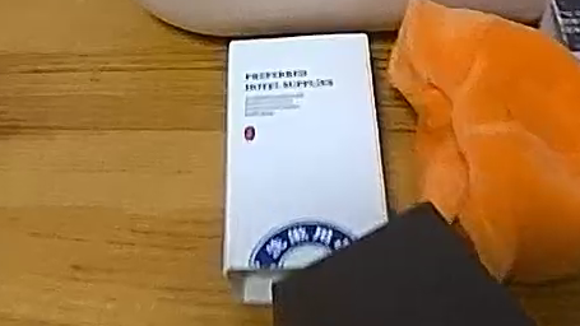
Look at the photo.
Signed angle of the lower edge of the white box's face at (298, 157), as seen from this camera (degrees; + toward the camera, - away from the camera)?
38
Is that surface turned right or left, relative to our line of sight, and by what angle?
2° left.
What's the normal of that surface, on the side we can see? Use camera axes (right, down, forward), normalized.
x=-0.03, y=-0.60, z=-0.80
